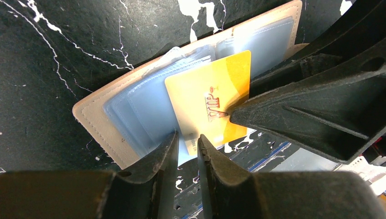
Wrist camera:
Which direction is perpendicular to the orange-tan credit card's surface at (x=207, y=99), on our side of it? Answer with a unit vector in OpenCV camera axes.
x=0.29, y=0.59, z=-0.75
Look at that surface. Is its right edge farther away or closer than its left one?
farther away
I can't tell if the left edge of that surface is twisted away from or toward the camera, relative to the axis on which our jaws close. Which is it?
toward
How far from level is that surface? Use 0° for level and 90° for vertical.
13°
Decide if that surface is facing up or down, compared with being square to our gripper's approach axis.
up
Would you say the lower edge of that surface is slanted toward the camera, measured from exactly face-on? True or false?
false
